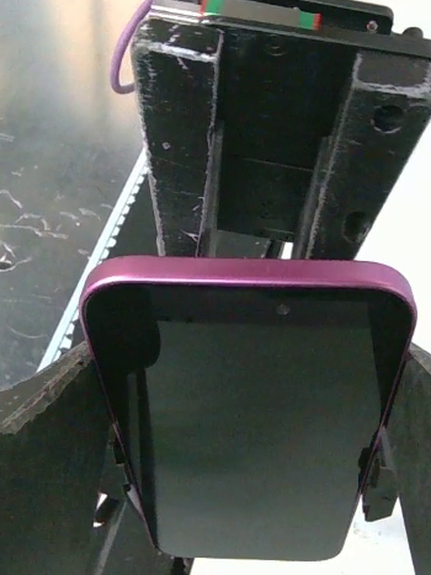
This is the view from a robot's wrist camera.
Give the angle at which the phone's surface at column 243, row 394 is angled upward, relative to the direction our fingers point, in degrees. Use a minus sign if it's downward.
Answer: 10
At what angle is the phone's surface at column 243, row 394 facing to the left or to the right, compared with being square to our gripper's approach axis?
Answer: 0 degrees.
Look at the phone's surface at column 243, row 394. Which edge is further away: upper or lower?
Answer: Lower.
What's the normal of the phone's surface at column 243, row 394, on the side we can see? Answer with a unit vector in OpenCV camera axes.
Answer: (-0.05, 0.66, -0.75)
